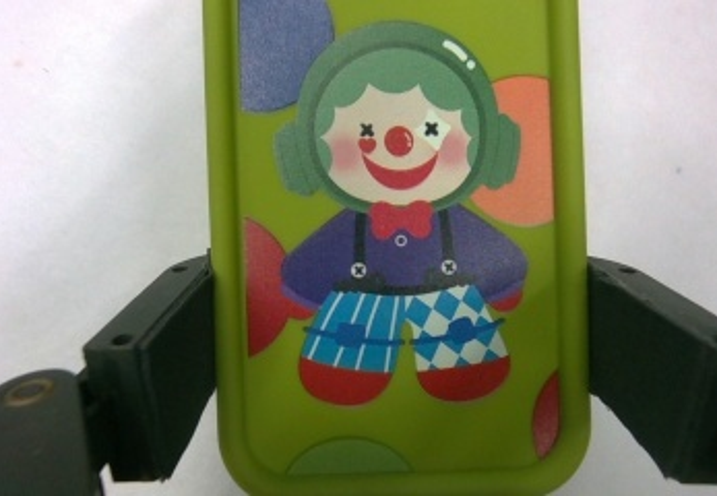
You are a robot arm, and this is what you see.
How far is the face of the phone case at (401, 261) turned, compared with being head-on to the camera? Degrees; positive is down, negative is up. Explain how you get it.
Normal (right, down, forward): x=0.01, y=0.02, z=-1.00
Result: 3
